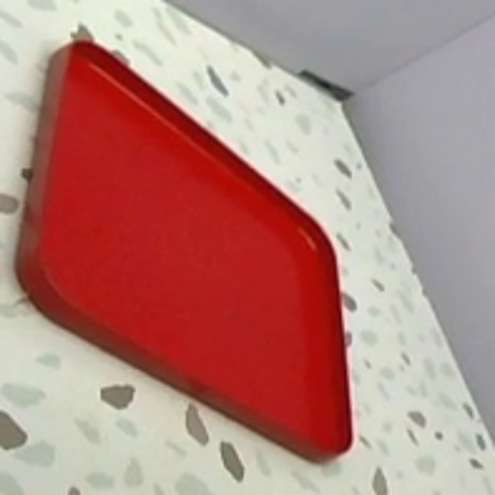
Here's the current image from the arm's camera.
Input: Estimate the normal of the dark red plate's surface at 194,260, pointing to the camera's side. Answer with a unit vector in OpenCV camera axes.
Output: (0.75, -0.48, -0.45)
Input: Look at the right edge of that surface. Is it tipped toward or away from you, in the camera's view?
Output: Away from me.
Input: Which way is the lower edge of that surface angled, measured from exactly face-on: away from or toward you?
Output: Toward me.
